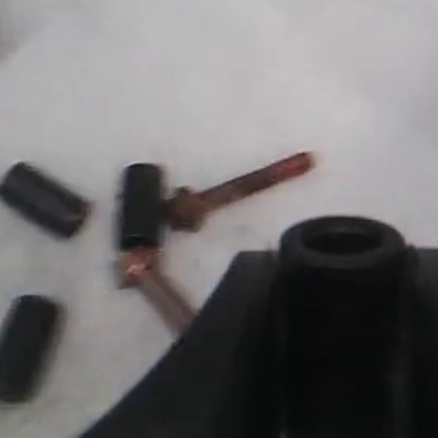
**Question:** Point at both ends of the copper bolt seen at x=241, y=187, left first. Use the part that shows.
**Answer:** x=167, y=217 and x=314, y=159

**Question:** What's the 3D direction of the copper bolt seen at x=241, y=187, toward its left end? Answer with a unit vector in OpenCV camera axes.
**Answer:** x=-0.82, y=0.33, z=-0.46

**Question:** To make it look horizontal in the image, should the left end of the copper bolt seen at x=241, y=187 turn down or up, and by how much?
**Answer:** Turn it 22° up.

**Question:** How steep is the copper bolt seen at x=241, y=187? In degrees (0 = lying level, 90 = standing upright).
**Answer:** 3°.

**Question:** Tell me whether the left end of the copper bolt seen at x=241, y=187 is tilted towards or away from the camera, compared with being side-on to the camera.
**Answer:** Towards the camera.

